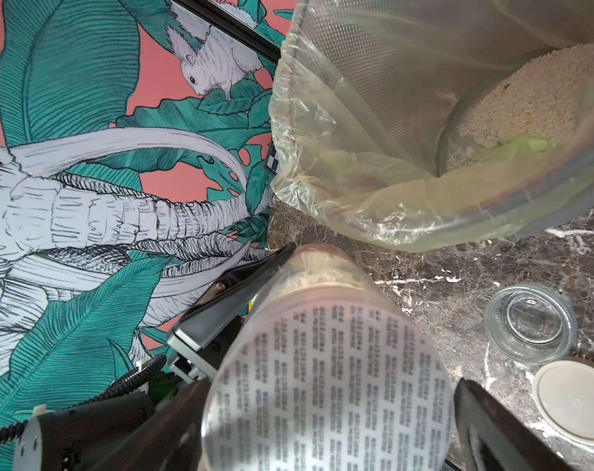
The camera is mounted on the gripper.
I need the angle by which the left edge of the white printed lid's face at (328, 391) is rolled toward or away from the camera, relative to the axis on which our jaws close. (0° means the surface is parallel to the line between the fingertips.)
toward the camera by 6°
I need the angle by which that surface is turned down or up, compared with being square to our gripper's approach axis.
up by 22°
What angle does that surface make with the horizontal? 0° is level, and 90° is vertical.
52°
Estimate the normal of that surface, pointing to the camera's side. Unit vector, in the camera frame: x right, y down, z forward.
(-0.03, 0.05, -1.00)
